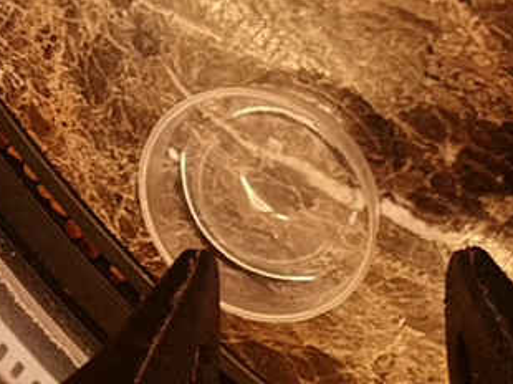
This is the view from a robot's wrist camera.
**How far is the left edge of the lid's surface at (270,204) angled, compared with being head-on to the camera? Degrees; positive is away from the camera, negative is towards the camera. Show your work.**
Normal (right, down, forward): (-0.39, 0.35, -0.85)
Result: 23

